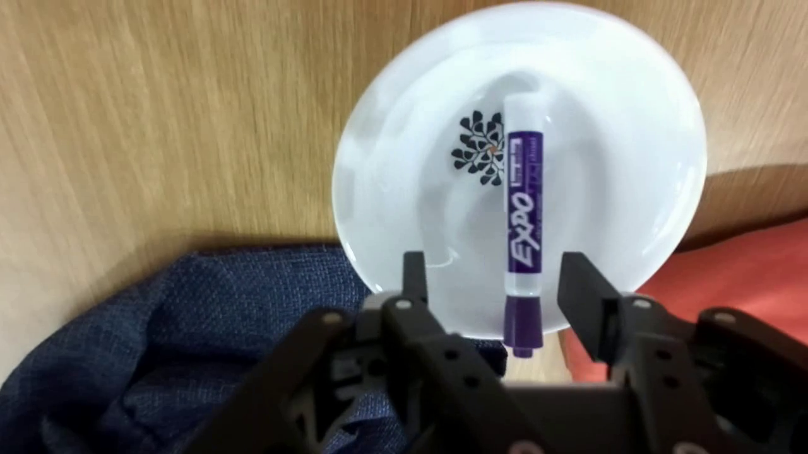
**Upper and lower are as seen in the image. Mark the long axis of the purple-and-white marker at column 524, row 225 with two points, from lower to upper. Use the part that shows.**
column 525, row 357 and column 524, row 93

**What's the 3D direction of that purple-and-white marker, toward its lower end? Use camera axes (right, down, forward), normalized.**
[0.03, 0.99, 0.10]

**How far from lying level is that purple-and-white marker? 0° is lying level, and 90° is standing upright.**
25 degrees.

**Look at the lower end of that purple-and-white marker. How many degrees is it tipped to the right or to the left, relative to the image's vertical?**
0 degrees.

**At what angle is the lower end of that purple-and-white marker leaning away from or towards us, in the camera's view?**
Away by 6 degrees.

